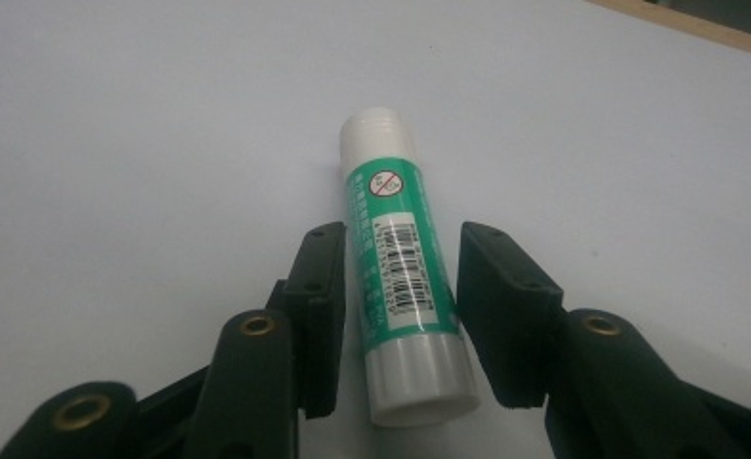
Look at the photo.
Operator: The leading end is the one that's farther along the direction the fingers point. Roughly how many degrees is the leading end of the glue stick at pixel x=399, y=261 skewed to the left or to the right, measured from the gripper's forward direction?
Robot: 6° left.
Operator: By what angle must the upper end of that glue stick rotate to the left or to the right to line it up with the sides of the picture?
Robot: Turn it 10° right.
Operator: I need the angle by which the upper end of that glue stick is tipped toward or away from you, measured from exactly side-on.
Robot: 36° away.
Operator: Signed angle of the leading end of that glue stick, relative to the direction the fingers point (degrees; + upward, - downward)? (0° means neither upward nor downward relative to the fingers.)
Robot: 36
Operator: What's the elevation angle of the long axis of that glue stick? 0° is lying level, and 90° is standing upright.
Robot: 2°.
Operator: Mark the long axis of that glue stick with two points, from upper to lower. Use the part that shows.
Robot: x=372, y=108 and x=428, y=424
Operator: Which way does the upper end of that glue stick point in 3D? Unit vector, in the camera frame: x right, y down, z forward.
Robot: (-0.11, -0.80, 0.58)
